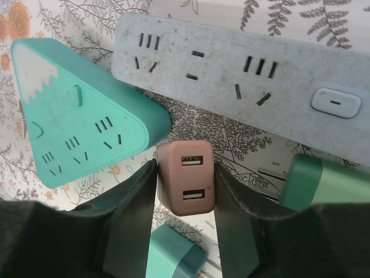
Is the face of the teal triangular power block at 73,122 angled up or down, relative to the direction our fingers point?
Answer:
up
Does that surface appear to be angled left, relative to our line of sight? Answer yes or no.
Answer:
yes
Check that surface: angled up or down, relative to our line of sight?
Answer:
down
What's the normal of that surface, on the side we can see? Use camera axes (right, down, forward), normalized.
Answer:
(-0.42, 0.35, -0.84)
